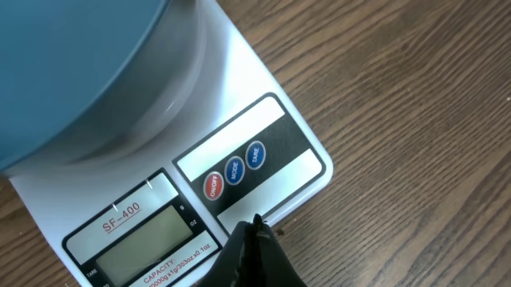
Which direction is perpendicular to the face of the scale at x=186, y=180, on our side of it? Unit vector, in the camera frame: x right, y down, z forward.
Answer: [0.05, -0.02, -1.00]
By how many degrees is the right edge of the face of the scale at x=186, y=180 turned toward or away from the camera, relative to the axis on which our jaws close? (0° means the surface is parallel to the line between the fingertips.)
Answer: away from the camera by 3 degrees
